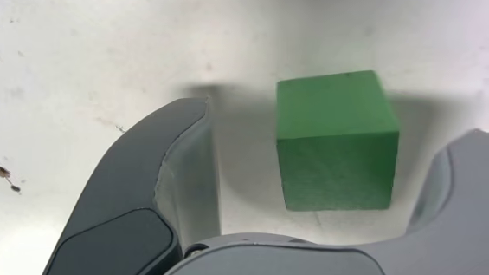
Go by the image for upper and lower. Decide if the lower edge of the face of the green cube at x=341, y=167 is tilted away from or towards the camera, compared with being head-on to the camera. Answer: Away from the camera.
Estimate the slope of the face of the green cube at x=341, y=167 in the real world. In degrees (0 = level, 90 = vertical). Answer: 3 degrees.
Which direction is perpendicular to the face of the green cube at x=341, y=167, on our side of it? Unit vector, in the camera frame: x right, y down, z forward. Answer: (-0.10, 0.59, -0.80)
